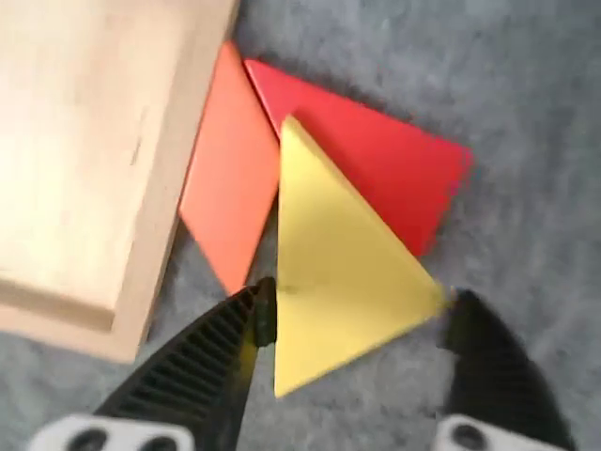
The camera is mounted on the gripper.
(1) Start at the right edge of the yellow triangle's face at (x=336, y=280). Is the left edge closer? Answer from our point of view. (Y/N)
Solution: N
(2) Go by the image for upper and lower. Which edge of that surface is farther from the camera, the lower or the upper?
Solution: the lower edge
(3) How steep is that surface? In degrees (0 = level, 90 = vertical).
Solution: 19 degrees
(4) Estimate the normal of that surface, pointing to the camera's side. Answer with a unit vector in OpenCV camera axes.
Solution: [-0.26, 0.42, -0.87]
